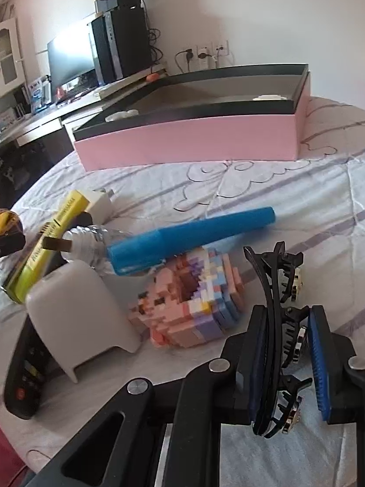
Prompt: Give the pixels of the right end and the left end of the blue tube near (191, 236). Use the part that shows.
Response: (274, 211) and (109, 263)

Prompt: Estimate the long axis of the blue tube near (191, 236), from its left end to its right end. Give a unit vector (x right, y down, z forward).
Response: [0.91, -0.29, 0.30]

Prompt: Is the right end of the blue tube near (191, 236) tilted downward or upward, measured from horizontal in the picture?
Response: up

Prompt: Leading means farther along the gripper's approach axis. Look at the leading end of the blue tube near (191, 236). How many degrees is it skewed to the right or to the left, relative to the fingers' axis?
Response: right by 48°

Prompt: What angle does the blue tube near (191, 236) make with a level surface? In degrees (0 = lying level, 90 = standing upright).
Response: 16°

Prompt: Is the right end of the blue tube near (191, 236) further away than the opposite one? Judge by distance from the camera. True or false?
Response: true

